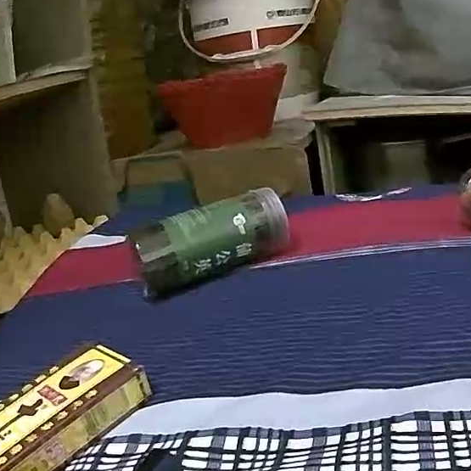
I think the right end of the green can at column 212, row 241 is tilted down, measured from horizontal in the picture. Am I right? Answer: No.
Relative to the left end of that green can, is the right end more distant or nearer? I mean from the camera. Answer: More distant.
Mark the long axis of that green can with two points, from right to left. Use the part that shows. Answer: column 285, row 213 and column 139, row 271
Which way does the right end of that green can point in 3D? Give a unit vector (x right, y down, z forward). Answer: [0.88, -0.33, 0.34]
